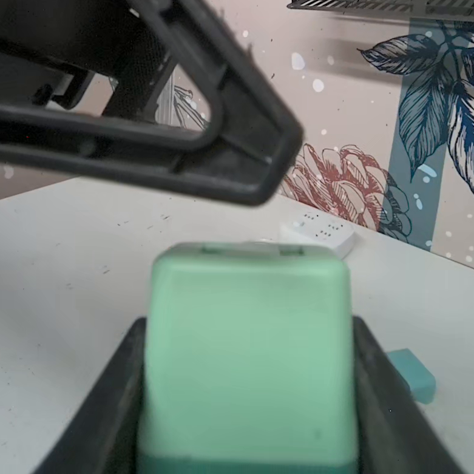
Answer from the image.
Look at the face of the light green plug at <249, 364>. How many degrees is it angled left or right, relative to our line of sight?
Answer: 2° left
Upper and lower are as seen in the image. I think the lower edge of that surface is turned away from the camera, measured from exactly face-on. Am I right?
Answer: yes
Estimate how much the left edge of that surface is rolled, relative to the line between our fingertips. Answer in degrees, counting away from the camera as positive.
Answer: 2
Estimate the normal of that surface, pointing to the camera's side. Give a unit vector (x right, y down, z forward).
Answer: x=-0.06, y=0.09, z=-0.99
